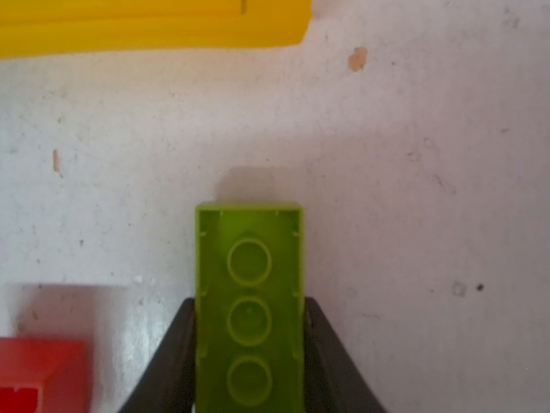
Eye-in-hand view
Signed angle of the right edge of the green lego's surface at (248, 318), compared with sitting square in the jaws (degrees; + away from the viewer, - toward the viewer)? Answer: -3
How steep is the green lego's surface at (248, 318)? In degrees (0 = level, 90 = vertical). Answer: 5 deg
